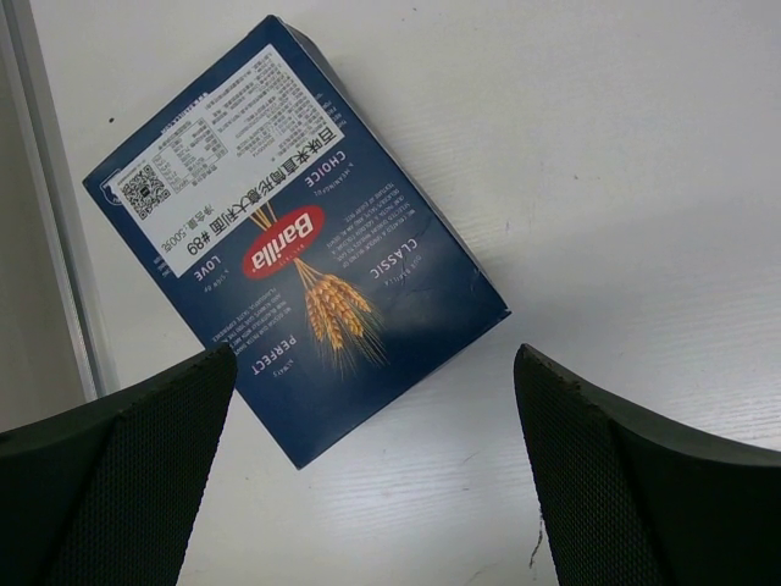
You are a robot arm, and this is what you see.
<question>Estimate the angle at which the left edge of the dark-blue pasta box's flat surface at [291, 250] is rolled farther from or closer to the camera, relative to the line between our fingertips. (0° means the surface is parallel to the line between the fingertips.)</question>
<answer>6 degrees farther.</answer>
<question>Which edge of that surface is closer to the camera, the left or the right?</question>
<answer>Right.</answer>
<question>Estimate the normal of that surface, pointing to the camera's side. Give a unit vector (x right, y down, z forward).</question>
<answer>[-0.11, 0.01, -0.99]</answer>
